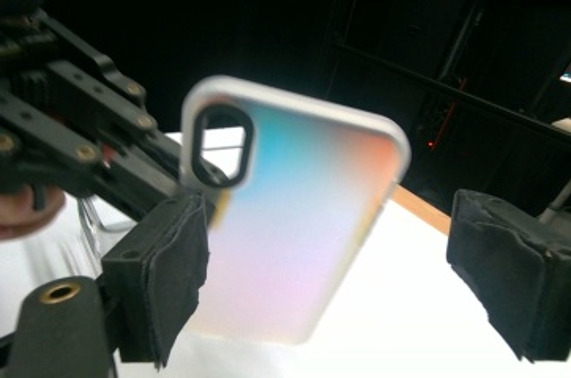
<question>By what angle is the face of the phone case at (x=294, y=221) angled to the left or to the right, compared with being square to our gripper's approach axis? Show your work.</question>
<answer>Normal (right, down, forward): (-0.02, 0.54, -0.84)
Fingers: (0.03, -0.31, 0.95)
Result: 0 deg</answer>
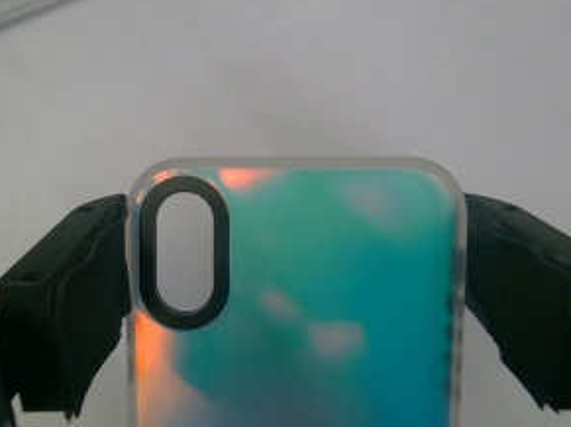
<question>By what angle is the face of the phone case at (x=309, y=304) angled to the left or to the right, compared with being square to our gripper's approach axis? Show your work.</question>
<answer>Normal (right, down, forward): (0.06, 0.12, -0.99)
Fingers: (-0.08, -0.36, 0.93)
Result: 2 deg left</answer>
